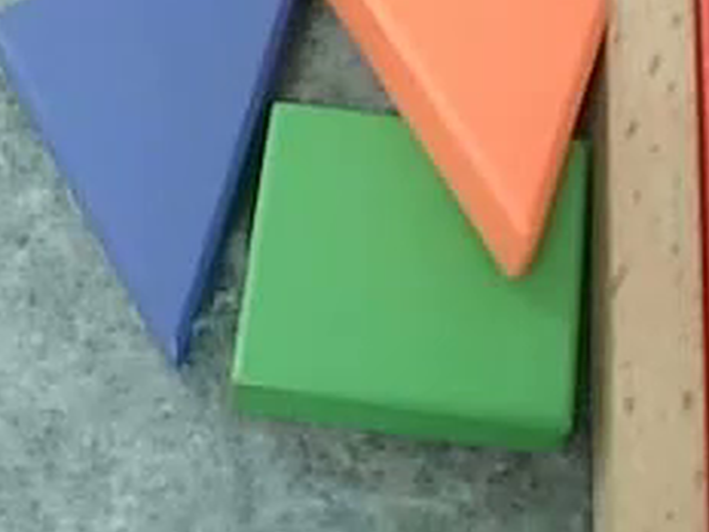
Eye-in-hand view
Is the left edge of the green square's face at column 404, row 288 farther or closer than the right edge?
Closer
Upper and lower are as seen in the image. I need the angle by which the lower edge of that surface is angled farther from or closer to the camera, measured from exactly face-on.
24° closer
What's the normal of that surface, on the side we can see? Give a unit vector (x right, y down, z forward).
x=0.11, y=-0.41, z=-0.90
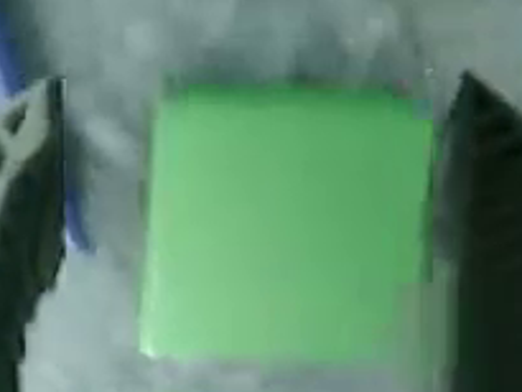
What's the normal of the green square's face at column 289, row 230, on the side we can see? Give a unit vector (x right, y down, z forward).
x=0.04, y=0.34, z=-0.94
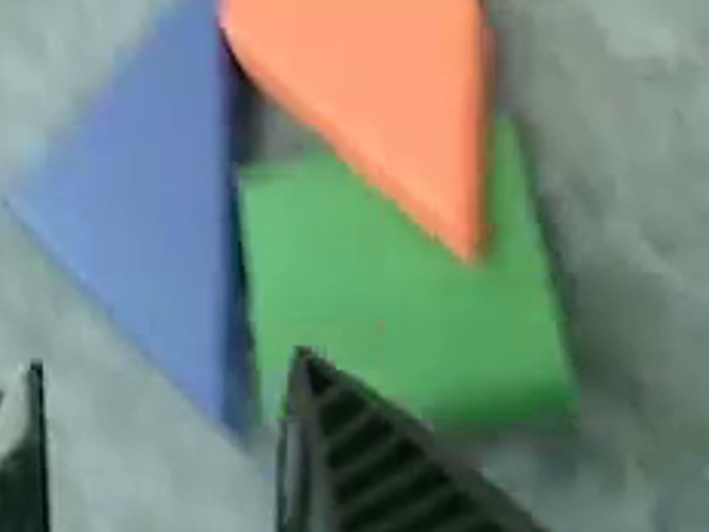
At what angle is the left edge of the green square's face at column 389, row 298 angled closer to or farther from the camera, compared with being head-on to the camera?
8° farther
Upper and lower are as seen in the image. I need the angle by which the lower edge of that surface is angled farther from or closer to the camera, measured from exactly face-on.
18° closer
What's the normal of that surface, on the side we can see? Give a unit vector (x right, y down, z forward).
x=-0.15, y=-0.32, z=-0.93
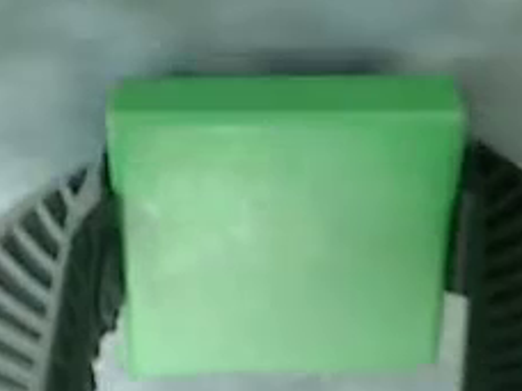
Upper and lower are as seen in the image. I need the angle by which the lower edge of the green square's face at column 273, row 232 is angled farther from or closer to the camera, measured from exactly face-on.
39° farther
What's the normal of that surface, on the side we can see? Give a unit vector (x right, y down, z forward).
x=0.02, y=0.60, z=-0.80
